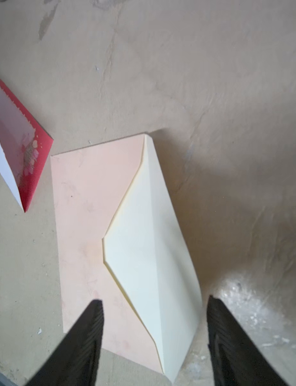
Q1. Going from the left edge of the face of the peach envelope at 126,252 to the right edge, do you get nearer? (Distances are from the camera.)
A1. Yes.

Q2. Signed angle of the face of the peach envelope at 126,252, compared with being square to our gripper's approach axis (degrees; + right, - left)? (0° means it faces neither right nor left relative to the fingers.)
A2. -33

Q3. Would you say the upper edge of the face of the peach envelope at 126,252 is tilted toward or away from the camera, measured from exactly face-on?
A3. Toward.

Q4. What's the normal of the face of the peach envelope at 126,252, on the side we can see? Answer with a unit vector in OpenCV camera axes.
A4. (-0.54, 0.07, -0.84)

